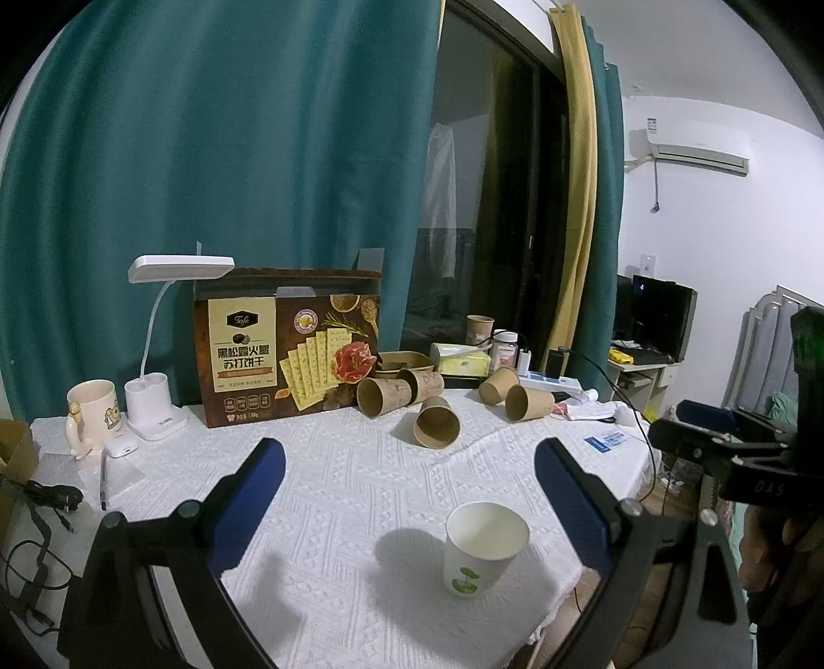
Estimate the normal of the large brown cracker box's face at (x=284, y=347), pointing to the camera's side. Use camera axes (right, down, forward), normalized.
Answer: x=0.59, y=0.22, z=-0.78
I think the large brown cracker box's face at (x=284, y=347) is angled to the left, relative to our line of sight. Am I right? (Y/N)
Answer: N
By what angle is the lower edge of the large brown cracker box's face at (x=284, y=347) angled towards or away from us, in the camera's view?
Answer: away by 15 degrees
